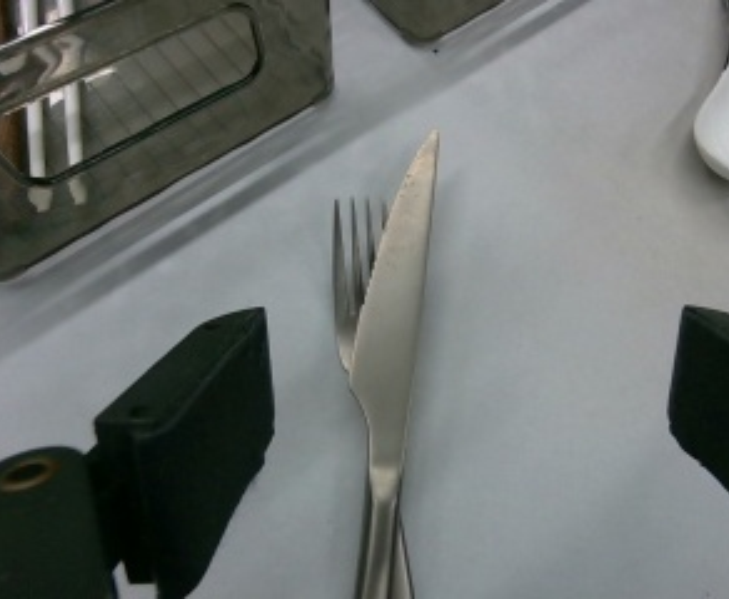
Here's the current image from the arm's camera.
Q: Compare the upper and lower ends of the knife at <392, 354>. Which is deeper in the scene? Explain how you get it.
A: Ends: lower <367, 598>; upper <416, 130>
Axis, upper to lower (right, down, forward): x=-0.11, y=0.96, z=-0.25
Result: upper
